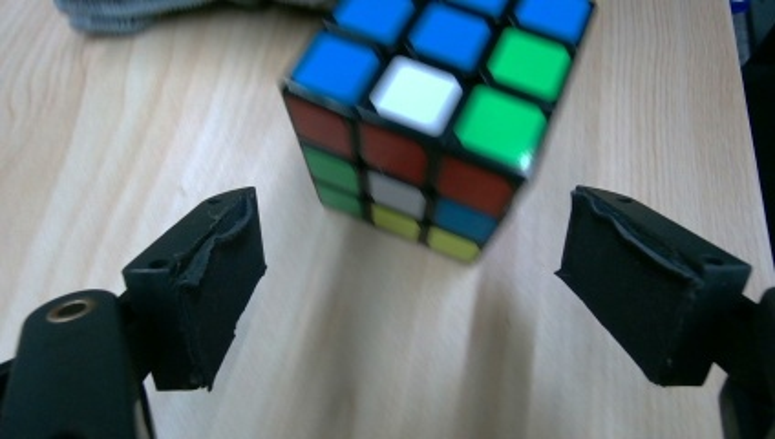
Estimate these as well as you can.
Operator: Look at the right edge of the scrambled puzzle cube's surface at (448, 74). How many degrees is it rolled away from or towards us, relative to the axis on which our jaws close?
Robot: 0°
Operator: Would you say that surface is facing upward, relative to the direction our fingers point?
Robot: yes
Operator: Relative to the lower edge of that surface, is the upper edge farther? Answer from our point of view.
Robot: yes
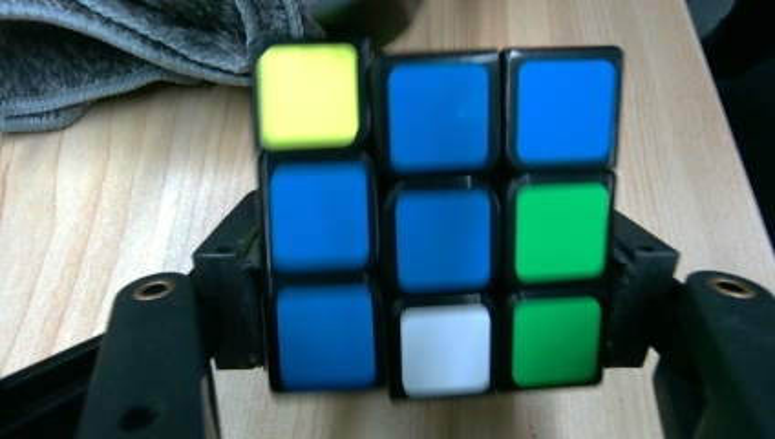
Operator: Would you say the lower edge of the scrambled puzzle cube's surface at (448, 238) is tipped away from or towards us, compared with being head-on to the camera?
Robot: away
